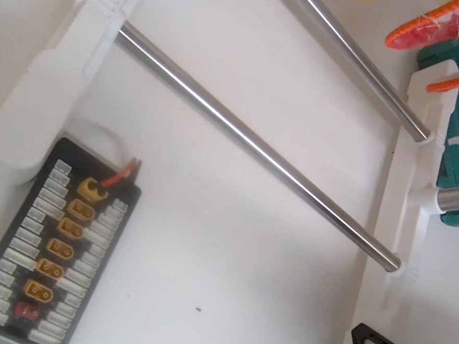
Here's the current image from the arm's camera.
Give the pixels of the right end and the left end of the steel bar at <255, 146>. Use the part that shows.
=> <398, 268> and <120, 30>
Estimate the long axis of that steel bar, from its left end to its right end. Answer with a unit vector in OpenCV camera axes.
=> x=0.73, y=0.55, z=0.40
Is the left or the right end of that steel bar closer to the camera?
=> Left.
